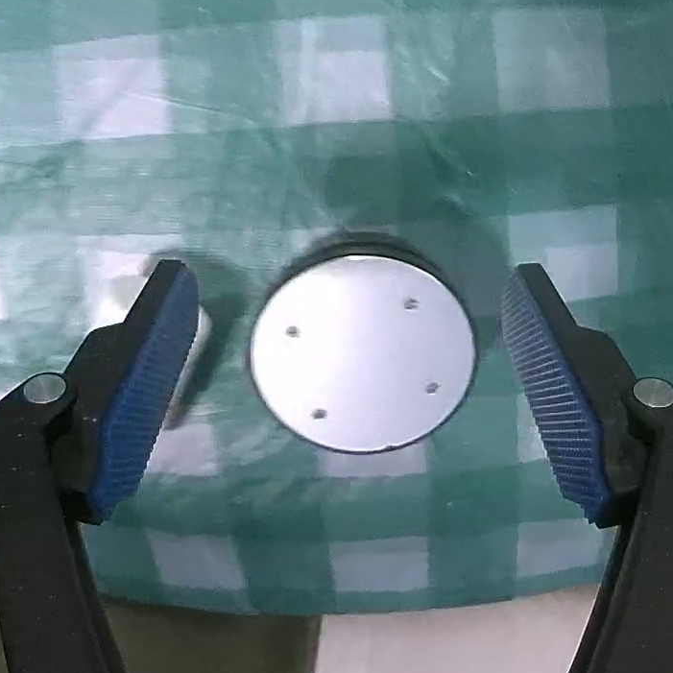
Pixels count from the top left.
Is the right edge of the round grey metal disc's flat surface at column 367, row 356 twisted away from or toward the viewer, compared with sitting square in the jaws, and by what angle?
0°
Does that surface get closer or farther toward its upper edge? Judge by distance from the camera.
Closer
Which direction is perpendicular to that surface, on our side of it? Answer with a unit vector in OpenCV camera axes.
[-0.01, 0.38, -0.93]
